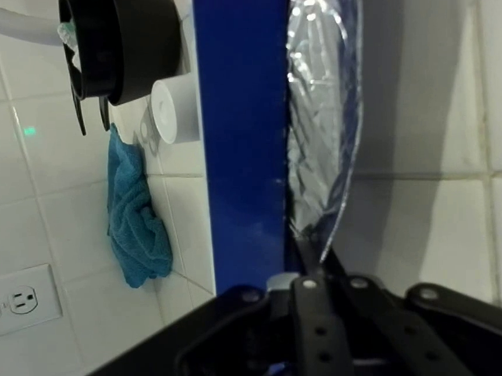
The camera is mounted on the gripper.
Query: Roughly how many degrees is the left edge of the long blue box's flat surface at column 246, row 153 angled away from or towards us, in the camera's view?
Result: 10° towards
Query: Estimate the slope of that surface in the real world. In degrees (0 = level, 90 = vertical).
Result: 69°
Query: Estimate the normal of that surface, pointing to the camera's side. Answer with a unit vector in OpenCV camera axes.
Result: [0.18, 0.19, -0.97]
